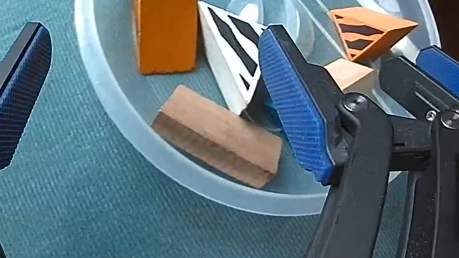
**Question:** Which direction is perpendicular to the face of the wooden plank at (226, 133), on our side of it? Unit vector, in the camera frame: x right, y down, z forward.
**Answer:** [0.47, -0.60, -0.65]

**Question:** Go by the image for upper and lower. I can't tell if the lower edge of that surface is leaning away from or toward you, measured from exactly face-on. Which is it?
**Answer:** toward me

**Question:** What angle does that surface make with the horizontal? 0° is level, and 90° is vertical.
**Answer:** 27 degrees

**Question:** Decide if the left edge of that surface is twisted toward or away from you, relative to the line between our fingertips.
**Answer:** toward me

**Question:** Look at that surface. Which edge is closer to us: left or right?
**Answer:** the left edge

